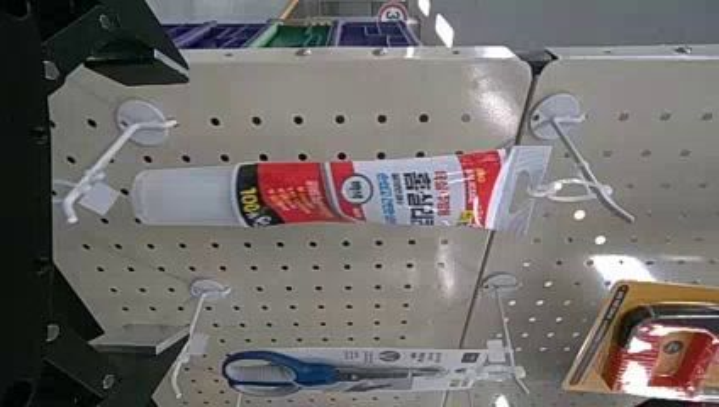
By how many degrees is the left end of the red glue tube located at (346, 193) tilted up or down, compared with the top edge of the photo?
1° down

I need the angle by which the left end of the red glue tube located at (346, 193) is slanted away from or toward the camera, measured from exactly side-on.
3° away

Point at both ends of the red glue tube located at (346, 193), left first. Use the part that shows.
(132, 199) and (550, 188)

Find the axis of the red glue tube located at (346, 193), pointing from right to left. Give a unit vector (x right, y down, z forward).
x=-1.00, y=0.03, z=0.01

